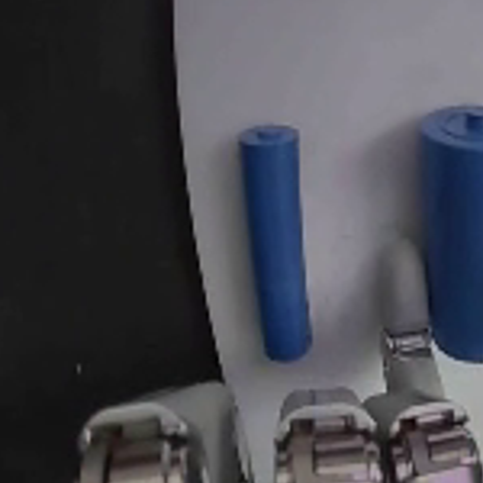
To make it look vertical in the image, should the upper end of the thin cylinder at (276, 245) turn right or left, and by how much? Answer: Turn it right by 6°
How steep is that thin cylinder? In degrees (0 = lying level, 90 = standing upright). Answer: 4°
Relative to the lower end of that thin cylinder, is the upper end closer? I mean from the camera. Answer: Yes
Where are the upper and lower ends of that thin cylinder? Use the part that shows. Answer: (267, 125) and (291, 362)
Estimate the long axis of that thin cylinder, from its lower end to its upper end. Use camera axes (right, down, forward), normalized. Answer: (-0.16, -0.87, -0.46)
